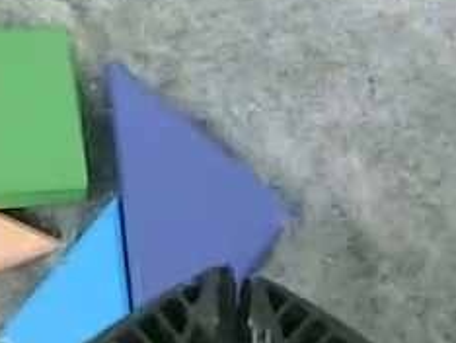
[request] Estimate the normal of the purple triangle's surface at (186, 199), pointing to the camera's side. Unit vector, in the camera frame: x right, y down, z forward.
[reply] (0.12, -0.24, -0.96)
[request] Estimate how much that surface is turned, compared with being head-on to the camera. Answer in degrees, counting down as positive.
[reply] -12
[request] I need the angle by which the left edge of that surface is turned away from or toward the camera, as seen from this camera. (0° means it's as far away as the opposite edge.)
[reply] 4° toward
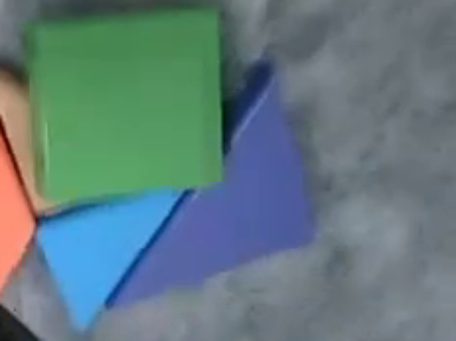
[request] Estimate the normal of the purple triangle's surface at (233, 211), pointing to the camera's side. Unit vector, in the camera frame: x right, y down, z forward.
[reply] (0.32, 0.52, -0.79)
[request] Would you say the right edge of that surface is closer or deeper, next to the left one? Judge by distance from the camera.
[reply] deeper
